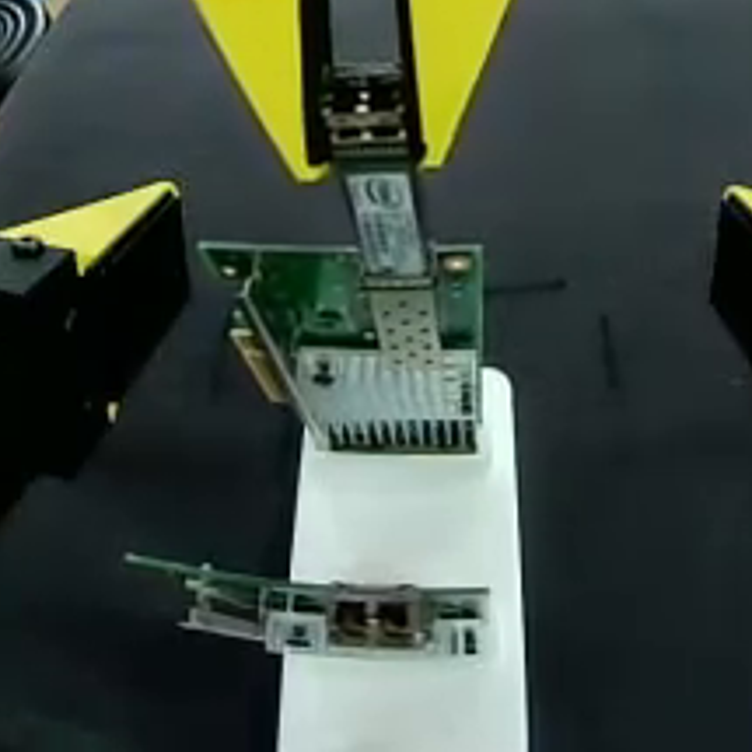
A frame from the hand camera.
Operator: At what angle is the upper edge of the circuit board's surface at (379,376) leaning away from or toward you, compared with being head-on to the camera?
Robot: toward by 67 degrees
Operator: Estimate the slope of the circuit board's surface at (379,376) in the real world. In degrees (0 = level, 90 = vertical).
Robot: 90 degrees
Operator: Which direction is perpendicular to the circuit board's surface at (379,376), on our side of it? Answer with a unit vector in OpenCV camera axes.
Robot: [-0.07, 0.92, -0.39]
